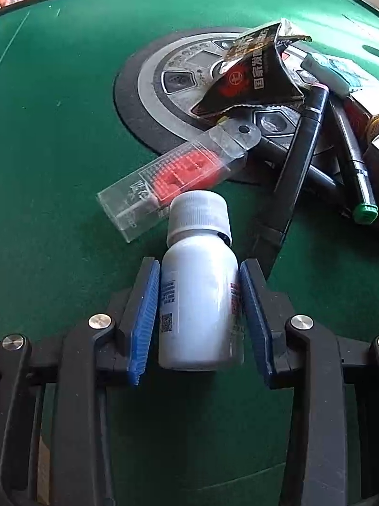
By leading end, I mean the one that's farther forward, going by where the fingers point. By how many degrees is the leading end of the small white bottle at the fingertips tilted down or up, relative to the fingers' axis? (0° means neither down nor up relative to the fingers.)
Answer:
33 deg up
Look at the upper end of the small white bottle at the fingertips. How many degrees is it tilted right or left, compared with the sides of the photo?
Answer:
1 deg right
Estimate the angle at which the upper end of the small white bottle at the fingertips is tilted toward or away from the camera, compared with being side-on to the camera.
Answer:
28 deg away from the camera
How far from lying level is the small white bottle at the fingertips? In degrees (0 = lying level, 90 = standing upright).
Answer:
8 deg
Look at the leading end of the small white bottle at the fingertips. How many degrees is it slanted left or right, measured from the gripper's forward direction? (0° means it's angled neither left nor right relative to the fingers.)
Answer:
1 deg right
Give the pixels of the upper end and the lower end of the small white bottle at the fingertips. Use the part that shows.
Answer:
(201, 191) and (199, 370)
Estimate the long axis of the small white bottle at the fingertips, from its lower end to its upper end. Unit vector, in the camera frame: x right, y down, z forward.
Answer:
x=0.03, y=-0.86, z=0.51
